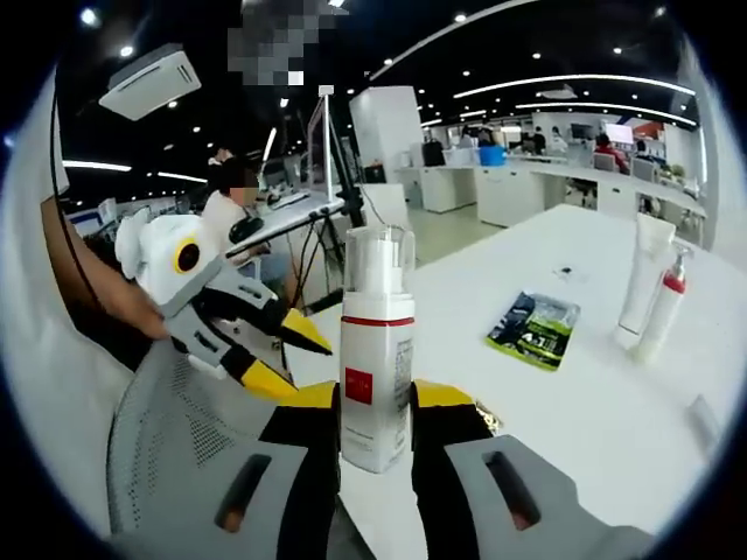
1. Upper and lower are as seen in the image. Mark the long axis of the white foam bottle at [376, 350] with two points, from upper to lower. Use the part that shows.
[382, 226] and [368, 472]
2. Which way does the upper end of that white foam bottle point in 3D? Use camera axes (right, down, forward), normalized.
[0.06, -1.00, 0.04]
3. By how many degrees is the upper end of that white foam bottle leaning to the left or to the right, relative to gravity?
21 degrees to the right
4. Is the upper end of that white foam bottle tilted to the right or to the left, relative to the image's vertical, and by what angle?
3 degrees to the right
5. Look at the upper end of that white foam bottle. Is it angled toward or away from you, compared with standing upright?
away from me
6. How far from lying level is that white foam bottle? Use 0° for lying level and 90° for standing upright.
57 degrees
